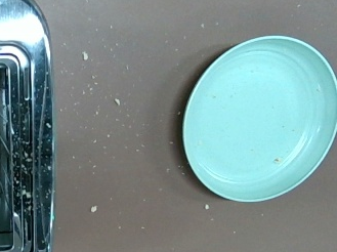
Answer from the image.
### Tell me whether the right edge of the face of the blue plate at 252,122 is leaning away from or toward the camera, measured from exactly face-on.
away

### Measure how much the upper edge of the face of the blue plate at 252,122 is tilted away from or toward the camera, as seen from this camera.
11 degrees toward

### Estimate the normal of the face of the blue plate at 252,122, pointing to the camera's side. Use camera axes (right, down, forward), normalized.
[0.43, 0.16, -0.89]

